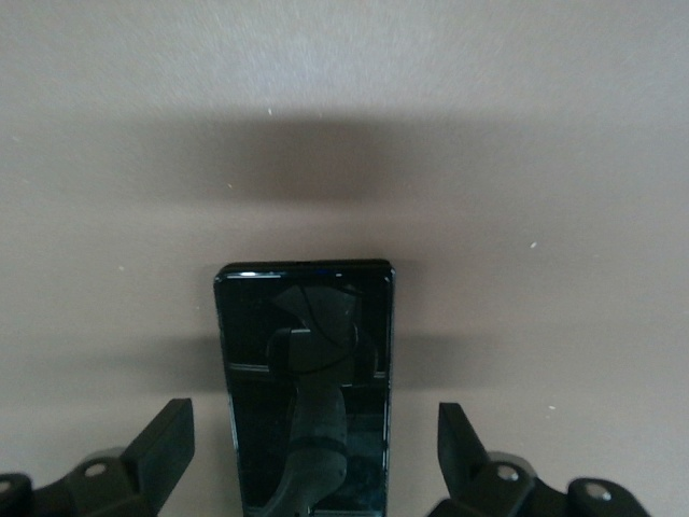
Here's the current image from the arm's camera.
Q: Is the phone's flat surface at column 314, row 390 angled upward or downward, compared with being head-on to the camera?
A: down
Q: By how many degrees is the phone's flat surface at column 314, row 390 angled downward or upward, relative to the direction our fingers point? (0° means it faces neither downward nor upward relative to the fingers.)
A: down by 12 deg
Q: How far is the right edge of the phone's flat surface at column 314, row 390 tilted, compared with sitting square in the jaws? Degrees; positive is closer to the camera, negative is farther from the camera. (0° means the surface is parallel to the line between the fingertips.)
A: 0
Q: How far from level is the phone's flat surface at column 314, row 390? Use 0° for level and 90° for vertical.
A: 3 deg
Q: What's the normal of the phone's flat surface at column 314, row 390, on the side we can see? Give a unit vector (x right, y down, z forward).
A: x=0.01, y=0.31, z=-0.95
